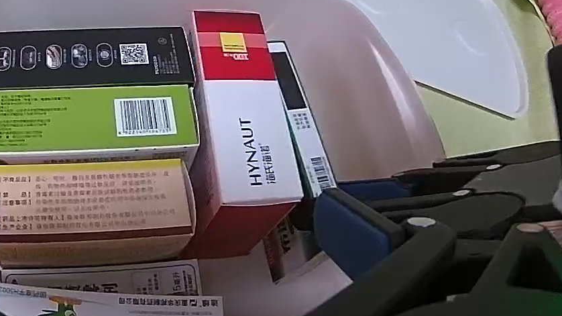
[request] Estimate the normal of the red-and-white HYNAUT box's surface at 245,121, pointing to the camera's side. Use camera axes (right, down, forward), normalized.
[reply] [0.33, -0.45, -0.83]
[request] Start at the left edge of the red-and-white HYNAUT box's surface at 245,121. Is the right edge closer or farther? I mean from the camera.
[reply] Farther
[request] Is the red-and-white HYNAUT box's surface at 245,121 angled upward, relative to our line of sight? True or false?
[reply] True
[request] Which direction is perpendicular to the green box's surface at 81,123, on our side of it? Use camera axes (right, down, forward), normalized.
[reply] [0.32, -0.44, -0.84]
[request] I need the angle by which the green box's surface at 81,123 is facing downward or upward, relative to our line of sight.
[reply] 30° up
